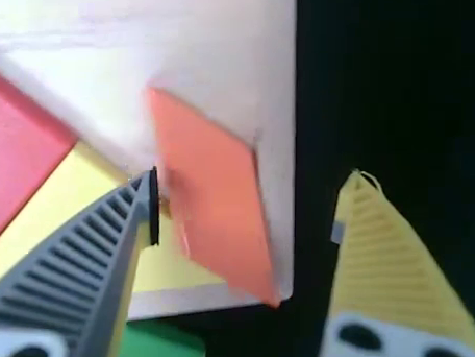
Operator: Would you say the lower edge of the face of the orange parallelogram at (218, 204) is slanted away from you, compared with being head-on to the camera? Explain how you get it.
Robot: Normal (right, down, forward): [0.15, 0.40, -0.91]
Result: Yes.
